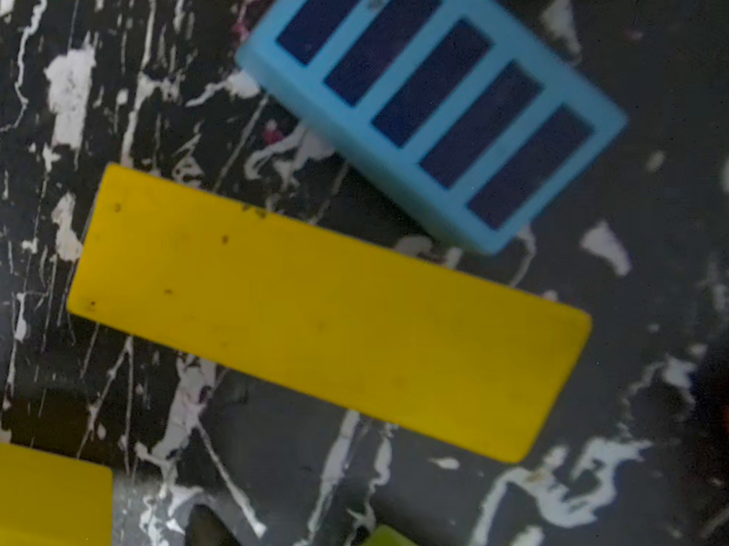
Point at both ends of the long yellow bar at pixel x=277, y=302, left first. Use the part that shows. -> x=84, y=238 and x=564, y=398
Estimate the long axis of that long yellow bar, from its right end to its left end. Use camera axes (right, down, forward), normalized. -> (-0.84, -0.29, -0.46)
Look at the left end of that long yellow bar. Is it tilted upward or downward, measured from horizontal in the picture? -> Upward.
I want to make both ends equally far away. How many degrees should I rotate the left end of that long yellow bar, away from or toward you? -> Turn it 24° away from me.
